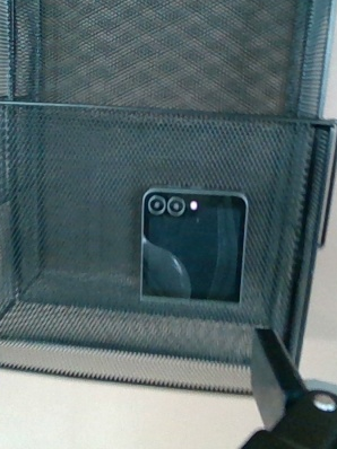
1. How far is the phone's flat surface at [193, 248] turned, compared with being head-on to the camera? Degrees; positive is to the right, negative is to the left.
-2
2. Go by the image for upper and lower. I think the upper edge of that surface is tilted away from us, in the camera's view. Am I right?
no
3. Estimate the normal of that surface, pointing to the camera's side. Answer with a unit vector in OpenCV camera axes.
(-0.09, 0.30, -0.95)
